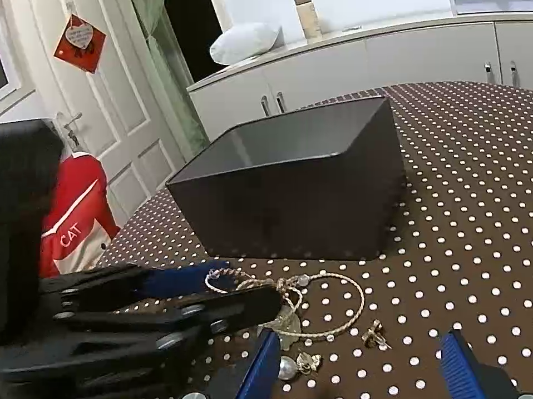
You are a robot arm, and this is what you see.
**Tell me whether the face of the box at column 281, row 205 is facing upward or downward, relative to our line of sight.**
Downward

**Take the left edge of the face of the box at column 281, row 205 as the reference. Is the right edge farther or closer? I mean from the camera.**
Closer

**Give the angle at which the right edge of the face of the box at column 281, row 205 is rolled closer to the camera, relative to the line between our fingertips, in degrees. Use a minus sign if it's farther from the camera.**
16

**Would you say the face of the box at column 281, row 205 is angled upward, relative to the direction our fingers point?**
No

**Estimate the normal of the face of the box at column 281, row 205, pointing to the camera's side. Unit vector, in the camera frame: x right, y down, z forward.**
[-0.46, 0.57, -0.68]

